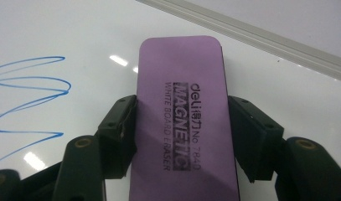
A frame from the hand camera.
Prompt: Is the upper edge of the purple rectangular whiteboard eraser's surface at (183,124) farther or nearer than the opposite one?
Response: Farther.

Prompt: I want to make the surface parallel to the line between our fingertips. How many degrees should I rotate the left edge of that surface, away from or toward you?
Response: Turn it toward me by 5°.

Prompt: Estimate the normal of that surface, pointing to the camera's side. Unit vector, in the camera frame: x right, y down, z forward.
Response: [-0.04, -0.28, -0.96]

